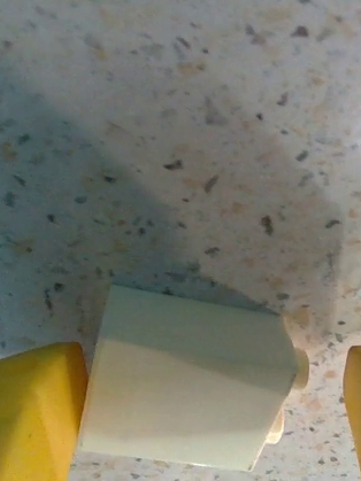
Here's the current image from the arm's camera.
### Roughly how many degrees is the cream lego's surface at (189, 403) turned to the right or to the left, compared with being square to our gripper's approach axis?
3 deg to the right.

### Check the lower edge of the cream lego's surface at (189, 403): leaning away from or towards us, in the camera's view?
Away from us.

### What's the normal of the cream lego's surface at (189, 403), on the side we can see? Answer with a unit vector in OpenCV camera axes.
(-0.02, 0.50, -0.87)

